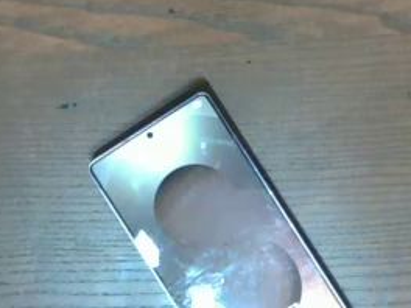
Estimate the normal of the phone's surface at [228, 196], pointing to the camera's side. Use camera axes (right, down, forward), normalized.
(0.03, 0.23, -0.97)
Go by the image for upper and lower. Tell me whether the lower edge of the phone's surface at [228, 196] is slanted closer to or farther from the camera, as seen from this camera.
Farther from the camera.
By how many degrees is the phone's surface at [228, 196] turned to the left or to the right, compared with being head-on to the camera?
To the right by 4°.
